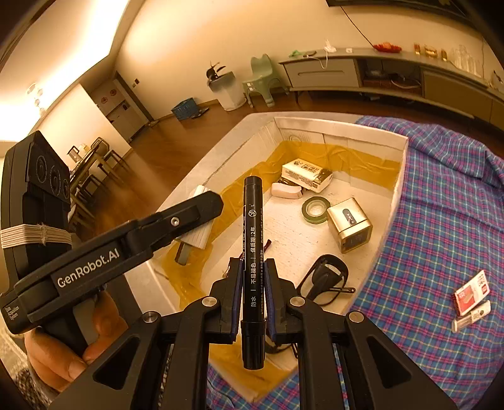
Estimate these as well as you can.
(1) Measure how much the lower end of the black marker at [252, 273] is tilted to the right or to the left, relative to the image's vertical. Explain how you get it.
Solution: Ends: lower [254, 369]; upper [251, 176]
Result: right by 1 degree
